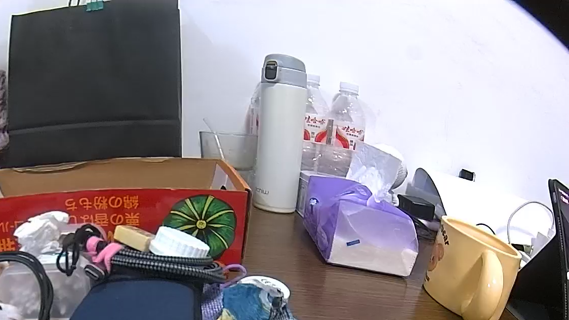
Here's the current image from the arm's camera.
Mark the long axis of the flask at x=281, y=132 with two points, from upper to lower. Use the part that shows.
x=285, y=54 and x=274, y=211
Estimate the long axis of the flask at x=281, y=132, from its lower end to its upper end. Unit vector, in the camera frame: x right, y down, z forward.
x=0.12, y=-0.98, z=-0.13
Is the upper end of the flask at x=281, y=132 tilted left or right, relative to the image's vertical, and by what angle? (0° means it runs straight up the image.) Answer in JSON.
{"direction": "right", "degrees": 4}
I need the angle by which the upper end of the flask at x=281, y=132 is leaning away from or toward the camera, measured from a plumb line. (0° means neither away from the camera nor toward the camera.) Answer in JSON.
{"direction": "toward", "degrees": 1}
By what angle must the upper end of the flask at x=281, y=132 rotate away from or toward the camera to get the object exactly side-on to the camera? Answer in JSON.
{"turn": "away", "degrees": 3}
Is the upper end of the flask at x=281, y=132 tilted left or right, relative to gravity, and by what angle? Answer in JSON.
{"direction": "none", "degrees": 0}
